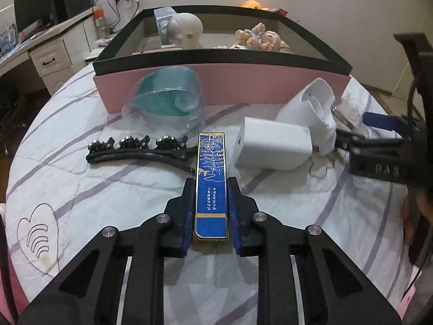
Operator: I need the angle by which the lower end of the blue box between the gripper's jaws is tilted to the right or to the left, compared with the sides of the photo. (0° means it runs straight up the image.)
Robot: To the left by 1°
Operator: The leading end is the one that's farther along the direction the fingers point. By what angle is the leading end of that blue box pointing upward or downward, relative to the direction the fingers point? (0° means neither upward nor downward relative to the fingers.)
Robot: Upward by 35°
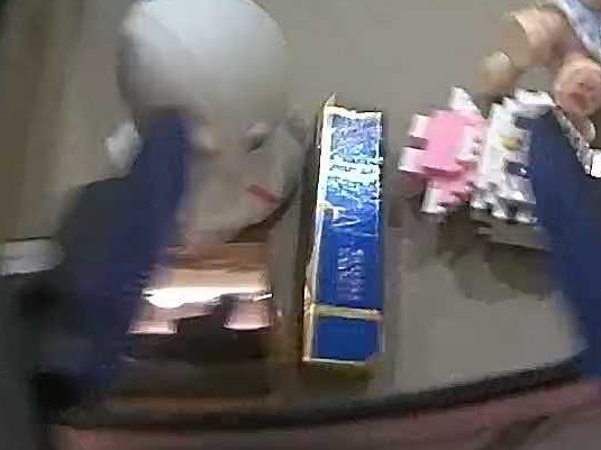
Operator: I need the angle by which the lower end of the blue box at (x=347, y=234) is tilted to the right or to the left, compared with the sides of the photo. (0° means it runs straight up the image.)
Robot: To the left by 3°
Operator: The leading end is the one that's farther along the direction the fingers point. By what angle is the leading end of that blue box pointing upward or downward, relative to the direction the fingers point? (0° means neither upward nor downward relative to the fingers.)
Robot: Upward by 27°
